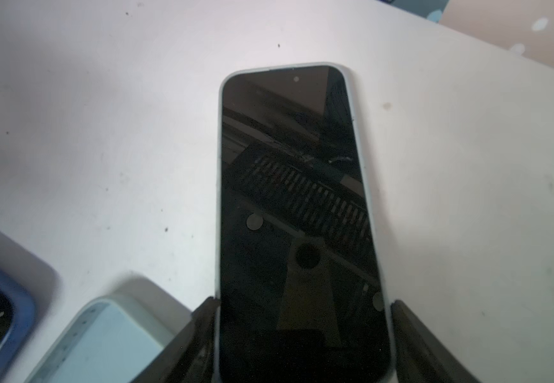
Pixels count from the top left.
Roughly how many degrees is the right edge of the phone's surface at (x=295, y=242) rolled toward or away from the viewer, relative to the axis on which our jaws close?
toward by 1°
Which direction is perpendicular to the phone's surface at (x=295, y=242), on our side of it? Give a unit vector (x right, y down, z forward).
x=-0.13, y=-0.33, z=-0.93
